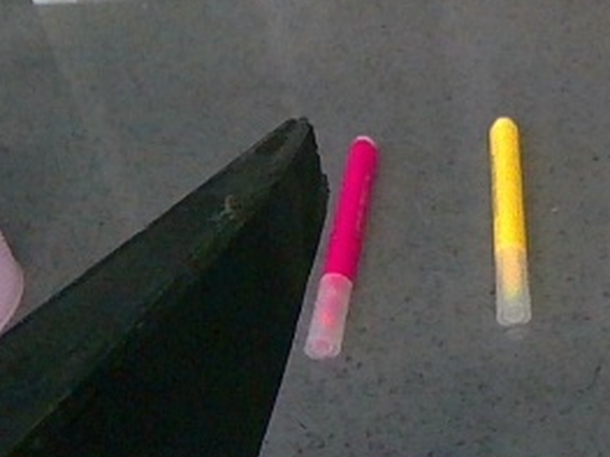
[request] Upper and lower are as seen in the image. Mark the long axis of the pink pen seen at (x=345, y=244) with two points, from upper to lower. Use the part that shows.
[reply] (x=367, y=138) and (x=321, y=359)
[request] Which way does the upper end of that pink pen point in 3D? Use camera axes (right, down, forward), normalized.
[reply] x=0.16, y=-0.75, z=0.65
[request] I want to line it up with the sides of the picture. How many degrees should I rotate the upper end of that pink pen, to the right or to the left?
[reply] turn it 12° left
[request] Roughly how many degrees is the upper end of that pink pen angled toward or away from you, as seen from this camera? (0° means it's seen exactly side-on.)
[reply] 40° away
